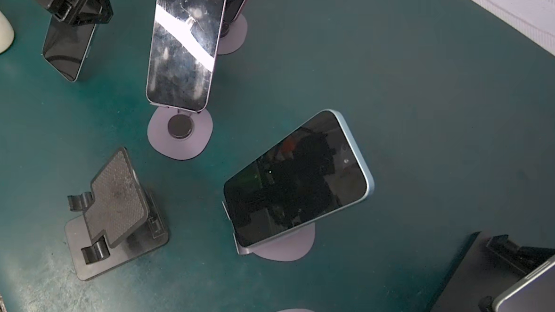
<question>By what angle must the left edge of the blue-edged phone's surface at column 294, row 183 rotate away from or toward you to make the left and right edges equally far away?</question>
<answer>turn it toward me by 38°</answer>
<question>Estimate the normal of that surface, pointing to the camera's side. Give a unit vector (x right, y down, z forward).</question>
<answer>x=-0.65, y=-0.03, z=-0.76</answer>
